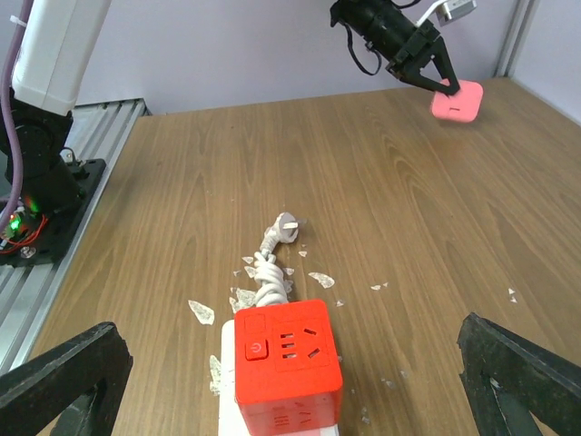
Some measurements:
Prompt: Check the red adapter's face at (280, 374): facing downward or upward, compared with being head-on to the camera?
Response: up

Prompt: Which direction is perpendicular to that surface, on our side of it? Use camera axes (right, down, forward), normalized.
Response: (-0.05, -0.72, -0.69)

